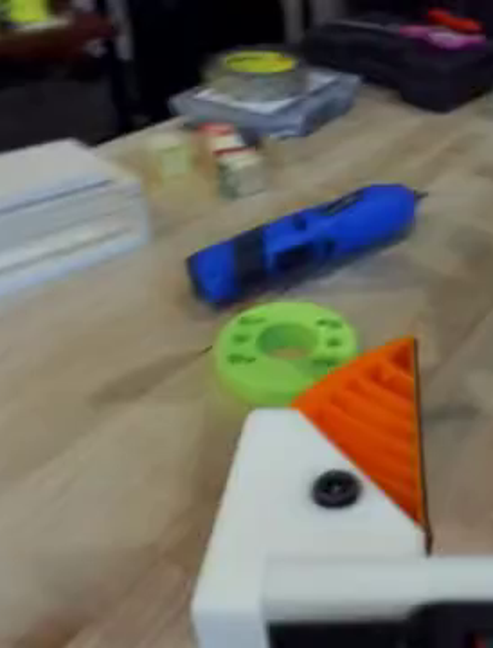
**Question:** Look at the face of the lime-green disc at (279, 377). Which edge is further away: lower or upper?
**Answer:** upper

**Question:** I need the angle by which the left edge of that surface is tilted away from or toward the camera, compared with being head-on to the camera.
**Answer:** away by 5°

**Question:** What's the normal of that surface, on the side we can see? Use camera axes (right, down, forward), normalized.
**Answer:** x=-0.09, y=-0.78, z=-0.62

